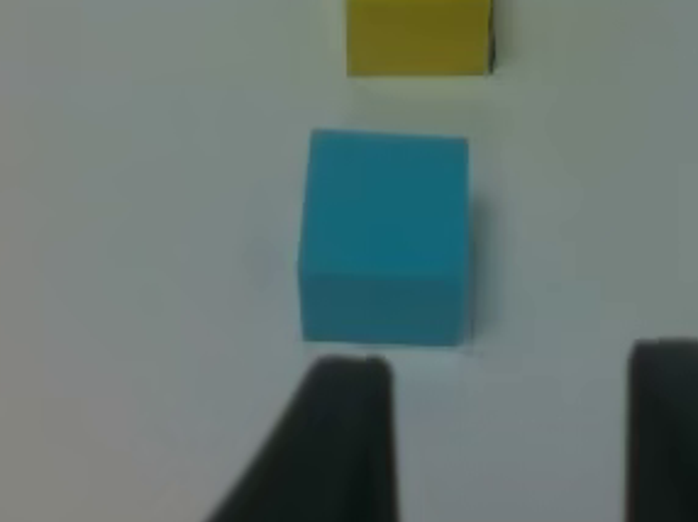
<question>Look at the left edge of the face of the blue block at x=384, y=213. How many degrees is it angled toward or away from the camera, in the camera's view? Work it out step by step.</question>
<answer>Normal (right, down, forward): [0.01, -0.46, -0.89]
Result: 2° toward the camera.</answer>
